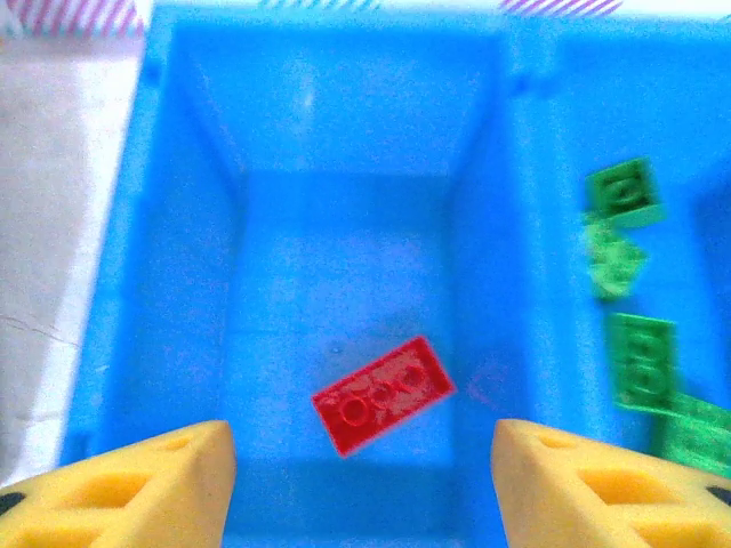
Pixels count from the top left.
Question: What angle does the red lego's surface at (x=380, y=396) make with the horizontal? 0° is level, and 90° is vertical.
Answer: 3°

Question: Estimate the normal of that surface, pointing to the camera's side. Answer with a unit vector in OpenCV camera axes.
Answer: x=0.05, y=-0.34, z=-0.94

